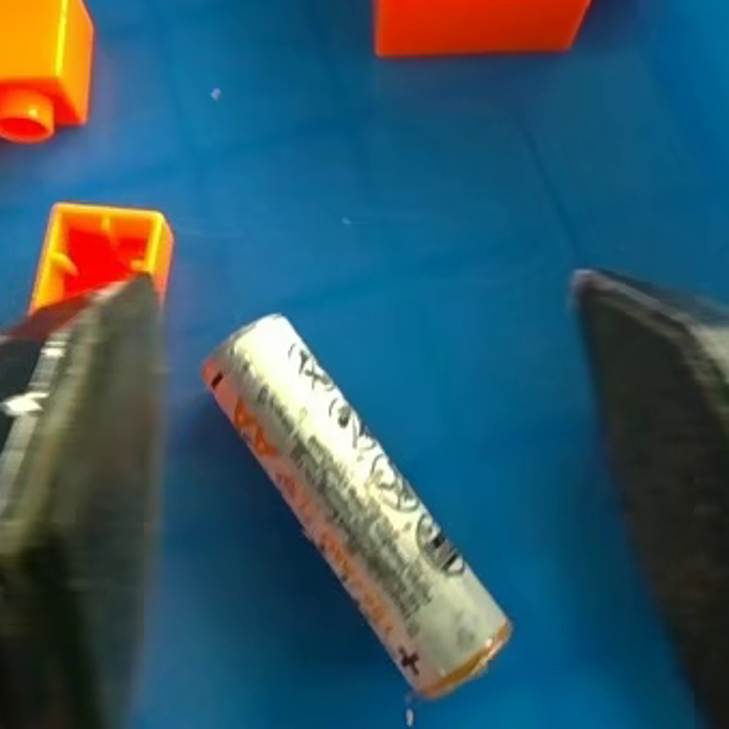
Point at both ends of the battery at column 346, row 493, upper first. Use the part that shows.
column 237, row 331 and column 471, row 679
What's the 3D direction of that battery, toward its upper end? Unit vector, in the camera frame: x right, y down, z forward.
[-0.58, -0.82, 0.06]
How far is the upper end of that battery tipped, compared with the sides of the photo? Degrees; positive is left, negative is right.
34
